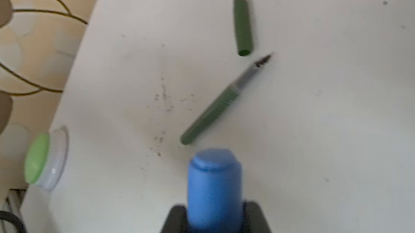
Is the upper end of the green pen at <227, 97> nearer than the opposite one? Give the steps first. Ends: upper <270, 52>; lower <182, 144>
Axis, lower to upper (right, down, forward): [0.61, -0.58, -0.54]
Result: yep
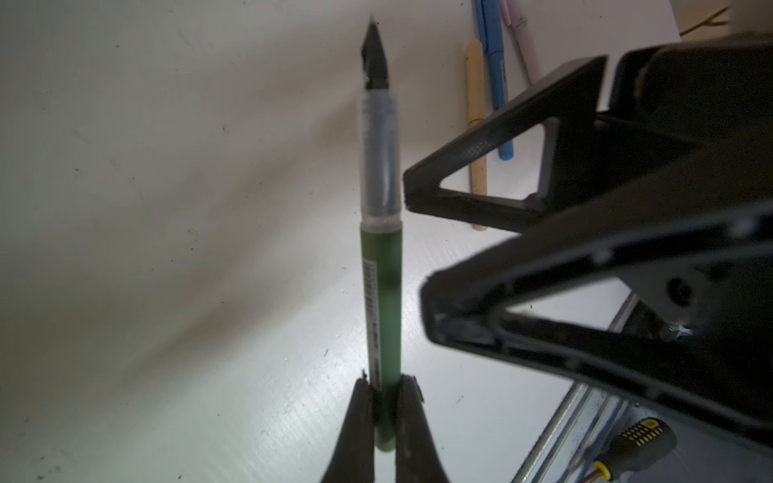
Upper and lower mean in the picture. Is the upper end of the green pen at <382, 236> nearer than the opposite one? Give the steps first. Ends: upper <379, 18>; lower <385, 451>
Axis, lower to upper (right, down, forward): [-0.01, -0.95, -0.33]
Result: yep
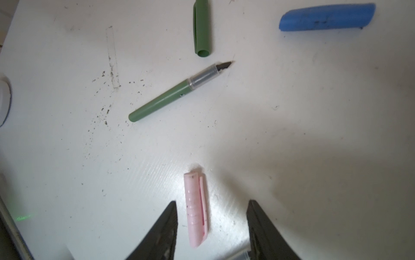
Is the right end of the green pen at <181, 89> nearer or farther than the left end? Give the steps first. Ends: right <231, 61>; left <129, 119>
Axis, left to right (right, down, forward): [0.88, -0.38, -0.29]
Result: nearer
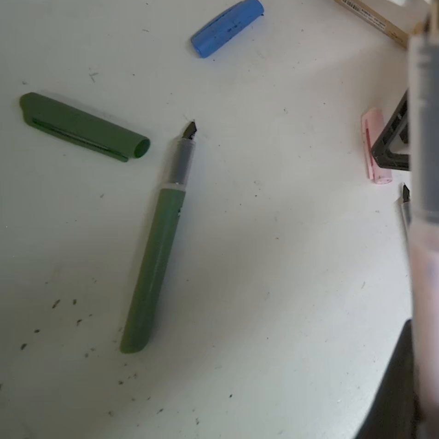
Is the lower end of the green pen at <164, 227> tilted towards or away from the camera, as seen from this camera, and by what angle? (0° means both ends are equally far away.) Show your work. Ends: lower <130, 353>; upper <193, 121>
Axis, upper to lower (right, down, forward): [-0.14, 0.98, -0.16]
Result: 8 degrees towards the camera
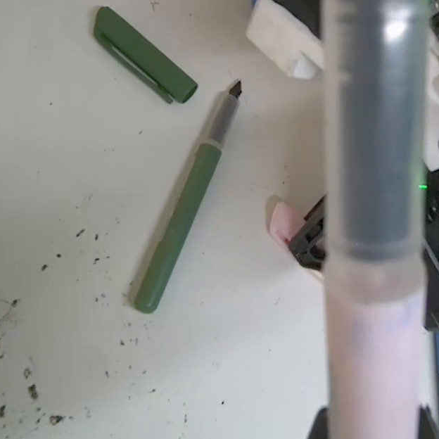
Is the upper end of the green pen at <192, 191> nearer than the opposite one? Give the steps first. Ends: upper <237, 80>; lower <143, 312>
Axis, lower to upper (right, down, forward): [0.33, -0.90, 0.28]
Result: nope
